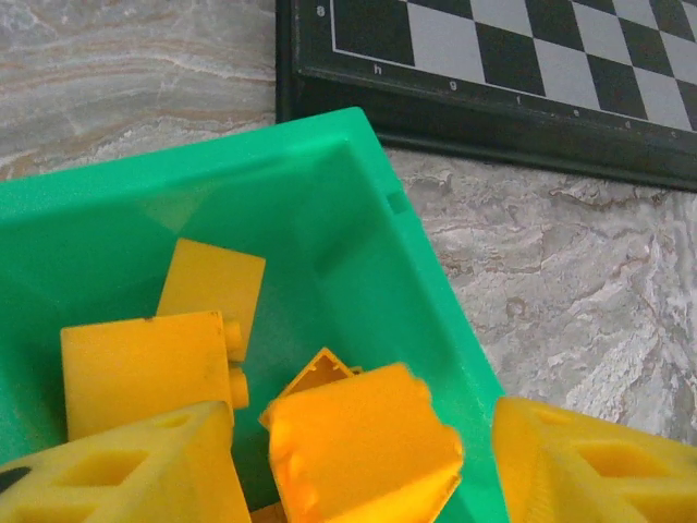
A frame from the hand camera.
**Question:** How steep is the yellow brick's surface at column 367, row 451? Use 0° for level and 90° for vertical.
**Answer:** 31 deg

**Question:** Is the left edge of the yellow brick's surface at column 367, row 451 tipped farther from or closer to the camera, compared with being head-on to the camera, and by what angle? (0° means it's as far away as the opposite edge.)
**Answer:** 3 deg closer

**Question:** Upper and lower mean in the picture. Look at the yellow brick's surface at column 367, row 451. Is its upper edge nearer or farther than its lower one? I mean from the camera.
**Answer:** farther

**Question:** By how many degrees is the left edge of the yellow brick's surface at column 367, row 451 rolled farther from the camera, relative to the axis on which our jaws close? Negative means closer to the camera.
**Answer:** -2

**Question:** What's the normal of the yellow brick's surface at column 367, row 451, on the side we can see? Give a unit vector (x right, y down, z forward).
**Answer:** x=0.01, y=-0.68, z=-0.73

